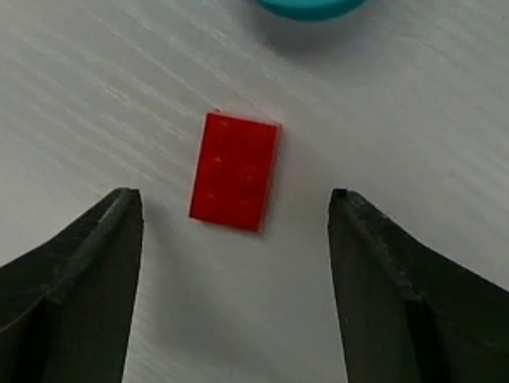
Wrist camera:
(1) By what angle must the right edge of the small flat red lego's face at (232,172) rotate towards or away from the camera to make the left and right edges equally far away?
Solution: turn it 8 degrees away from the camera
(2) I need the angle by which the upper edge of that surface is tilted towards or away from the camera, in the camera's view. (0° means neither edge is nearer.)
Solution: 7 degrees towards the camera
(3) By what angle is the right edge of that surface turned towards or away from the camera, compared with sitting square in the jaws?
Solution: 7 degrees towards the camera
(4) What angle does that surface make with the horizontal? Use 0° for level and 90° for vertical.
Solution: 3 degrees
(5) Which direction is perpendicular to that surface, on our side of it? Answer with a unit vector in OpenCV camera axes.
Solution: [-0.10, 0.14, -0.98]
